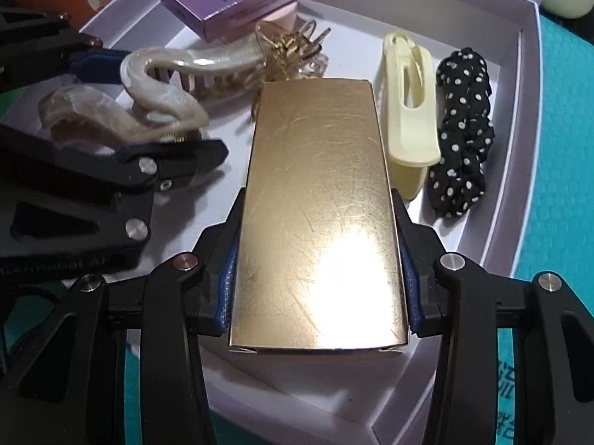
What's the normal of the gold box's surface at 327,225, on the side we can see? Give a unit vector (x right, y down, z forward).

(-0.13, -0.32, -0.94)

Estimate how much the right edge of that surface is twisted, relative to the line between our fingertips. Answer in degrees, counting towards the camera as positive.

4

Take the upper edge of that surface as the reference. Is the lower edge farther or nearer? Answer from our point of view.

nearer

